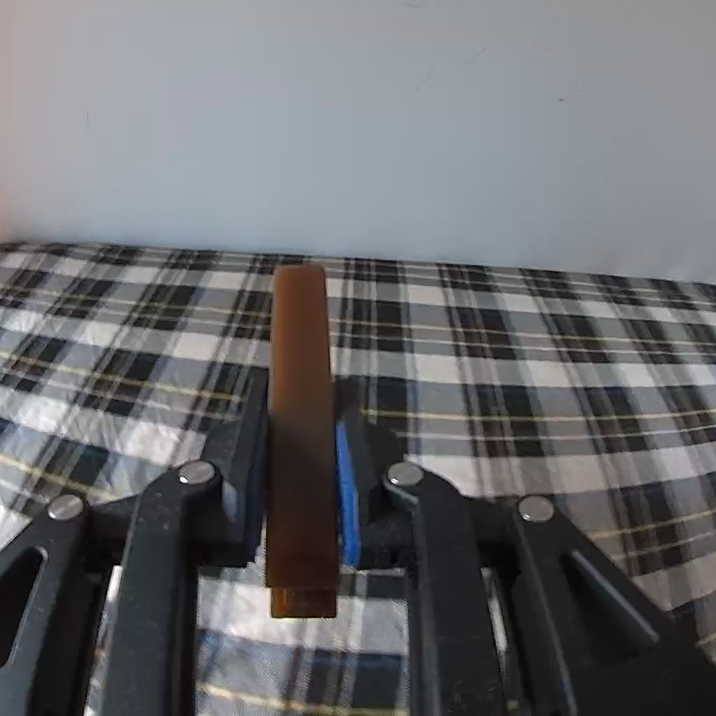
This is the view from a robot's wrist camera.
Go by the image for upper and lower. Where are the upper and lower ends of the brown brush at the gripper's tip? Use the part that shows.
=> [296, 264] and [308, 618]
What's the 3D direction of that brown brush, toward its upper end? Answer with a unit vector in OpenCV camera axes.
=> (-0.10, -0.88, 0.47)
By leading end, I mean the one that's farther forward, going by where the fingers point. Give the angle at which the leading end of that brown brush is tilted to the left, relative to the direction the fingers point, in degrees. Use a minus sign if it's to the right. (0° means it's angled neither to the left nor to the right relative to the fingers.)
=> 2
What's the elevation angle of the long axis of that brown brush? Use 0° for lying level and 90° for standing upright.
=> 18 deg
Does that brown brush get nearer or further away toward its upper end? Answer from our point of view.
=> further away
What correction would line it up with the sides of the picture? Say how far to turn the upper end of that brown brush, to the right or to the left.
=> turn it to the right by 2 deg
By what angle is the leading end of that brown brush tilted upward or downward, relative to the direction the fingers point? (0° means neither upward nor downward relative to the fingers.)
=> upward by 36 deg
